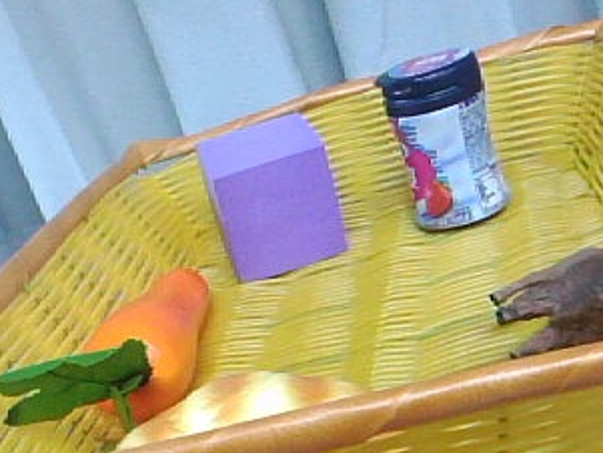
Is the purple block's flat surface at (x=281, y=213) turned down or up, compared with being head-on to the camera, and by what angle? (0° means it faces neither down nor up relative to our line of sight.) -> 22 degrees down.
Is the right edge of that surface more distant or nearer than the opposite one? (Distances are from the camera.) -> More distant.
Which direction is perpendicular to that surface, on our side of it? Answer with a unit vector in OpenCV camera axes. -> [0.23, 0.39, -0.89]
